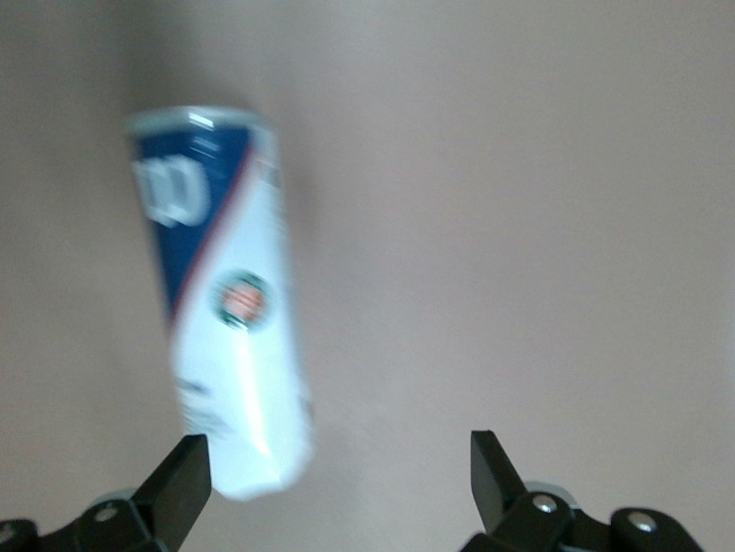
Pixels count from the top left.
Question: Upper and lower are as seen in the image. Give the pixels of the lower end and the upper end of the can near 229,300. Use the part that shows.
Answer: 259,495 and 200,106

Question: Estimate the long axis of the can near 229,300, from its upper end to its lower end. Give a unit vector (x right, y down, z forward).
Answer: (0.10, 0.98, 0.16)

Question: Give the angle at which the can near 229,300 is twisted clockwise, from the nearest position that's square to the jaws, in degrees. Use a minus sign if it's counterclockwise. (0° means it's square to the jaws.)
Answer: -5

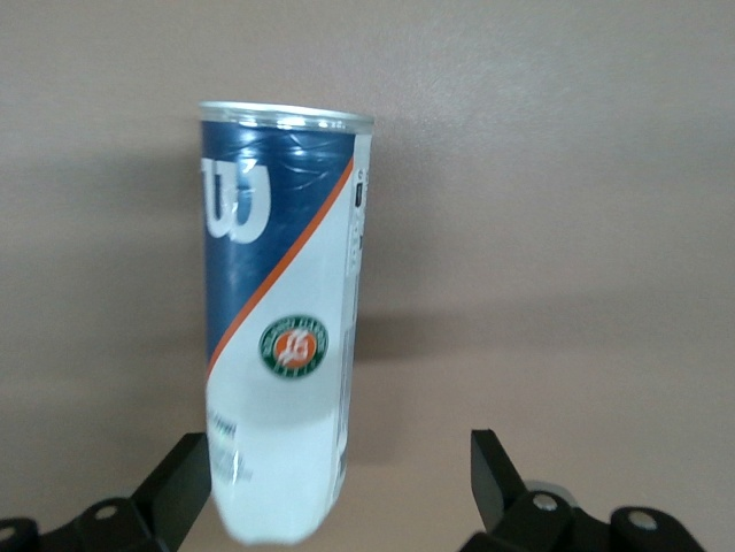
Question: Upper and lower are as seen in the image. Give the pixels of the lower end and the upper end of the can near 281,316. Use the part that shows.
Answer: 279,544 and 285,105

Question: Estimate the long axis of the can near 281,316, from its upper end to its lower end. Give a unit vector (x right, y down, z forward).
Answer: (-0.07, 0.95, 0.30)

